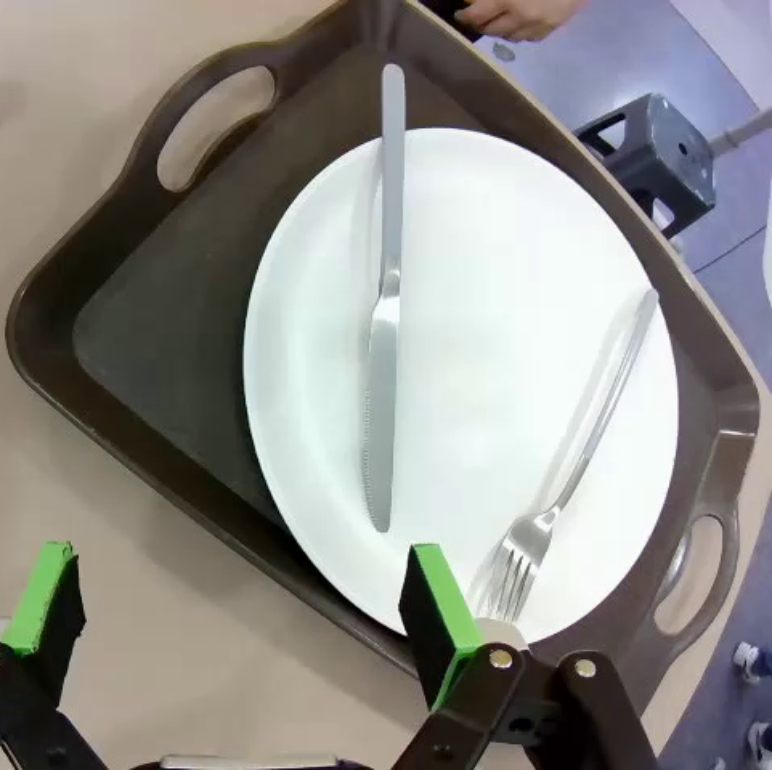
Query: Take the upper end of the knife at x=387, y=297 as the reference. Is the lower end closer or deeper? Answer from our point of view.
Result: closer
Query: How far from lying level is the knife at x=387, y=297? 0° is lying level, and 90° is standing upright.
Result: 5°
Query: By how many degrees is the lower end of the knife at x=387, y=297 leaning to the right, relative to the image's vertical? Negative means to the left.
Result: -3
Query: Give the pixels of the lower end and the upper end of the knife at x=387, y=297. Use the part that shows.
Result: x=367, y=530 and x=394, y=63
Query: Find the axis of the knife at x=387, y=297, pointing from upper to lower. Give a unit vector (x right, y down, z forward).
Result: x=-0.08, y=0.99, z=-0.10
